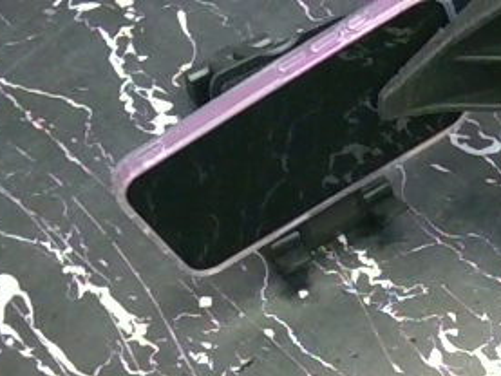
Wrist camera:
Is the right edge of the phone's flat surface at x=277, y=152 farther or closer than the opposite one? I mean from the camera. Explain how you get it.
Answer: Normal (right, down, forward): (0.40, 0.59, -0.70)
Result: Farther
